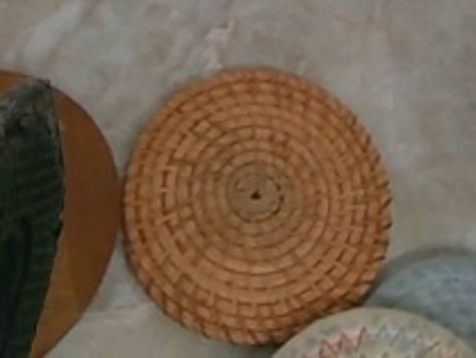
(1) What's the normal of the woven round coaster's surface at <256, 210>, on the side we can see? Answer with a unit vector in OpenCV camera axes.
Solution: [0.14, -0.35, -0.92]
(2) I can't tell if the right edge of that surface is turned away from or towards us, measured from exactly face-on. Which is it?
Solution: Away from us.
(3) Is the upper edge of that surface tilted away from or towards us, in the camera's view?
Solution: Away from us.
